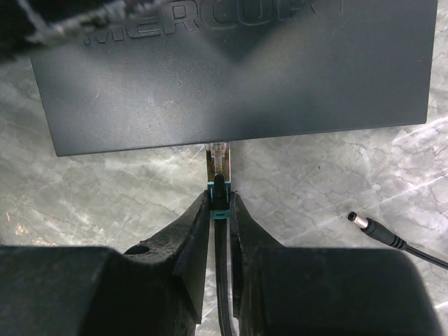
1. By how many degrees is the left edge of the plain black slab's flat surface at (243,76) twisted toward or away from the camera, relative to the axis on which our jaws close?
away by 2°
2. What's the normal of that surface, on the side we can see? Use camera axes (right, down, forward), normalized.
[-0.06, 0.29, -0.96]
